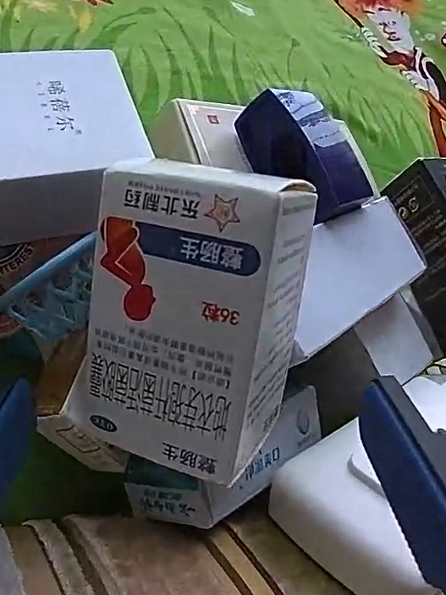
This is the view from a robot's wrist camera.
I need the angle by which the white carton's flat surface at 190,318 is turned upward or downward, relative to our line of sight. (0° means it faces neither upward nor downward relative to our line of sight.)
15° down
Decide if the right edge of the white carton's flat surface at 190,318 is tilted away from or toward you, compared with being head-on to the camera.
toward
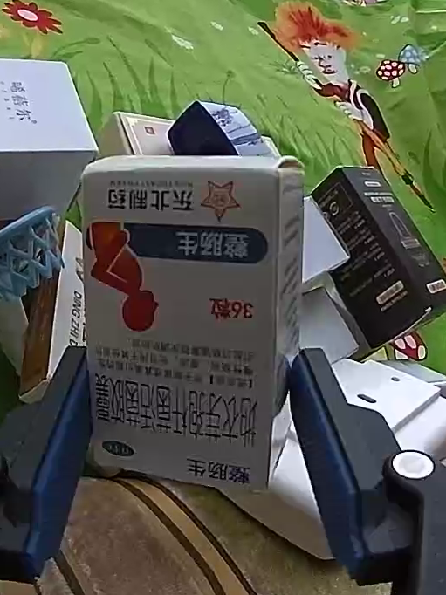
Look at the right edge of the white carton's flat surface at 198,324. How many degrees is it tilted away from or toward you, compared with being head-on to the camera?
12° toward
